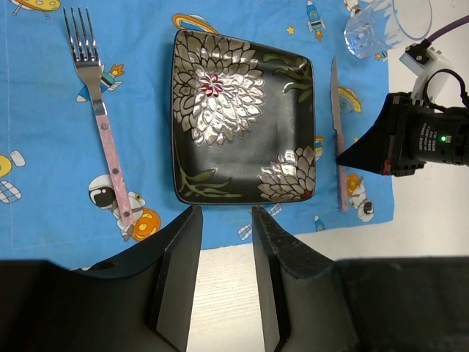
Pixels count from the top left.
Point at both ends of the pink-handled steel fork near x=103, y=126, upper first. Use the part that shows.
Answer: x=72, y=8 and x=130, y=224
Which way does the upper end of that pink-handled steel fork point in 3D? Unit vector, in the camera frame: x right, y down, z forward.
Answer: (-0.23, -0.97, -0.06)
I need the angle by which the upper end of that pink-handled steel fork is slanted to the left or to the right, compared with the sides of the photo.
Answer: To the left by 15 degrees
